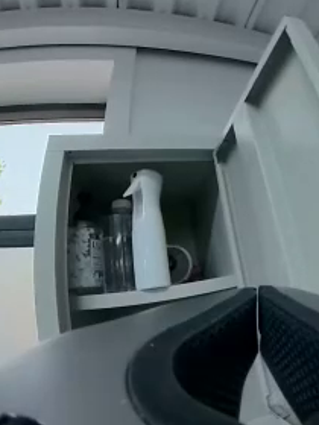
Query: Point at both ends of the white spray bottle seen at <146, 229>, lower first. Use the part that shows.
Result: <154, 291> and <142, 169>
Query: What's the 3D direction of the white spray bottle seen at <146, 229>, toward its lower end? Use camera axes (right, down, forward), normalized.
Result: [0.10, 0.93, -0.35]
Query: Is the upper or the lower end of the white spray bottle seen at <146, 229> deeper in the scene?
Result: upper
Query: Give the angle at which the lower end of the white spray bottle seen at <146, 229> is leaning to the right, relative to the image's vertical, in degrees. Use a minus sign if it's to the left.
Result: 6
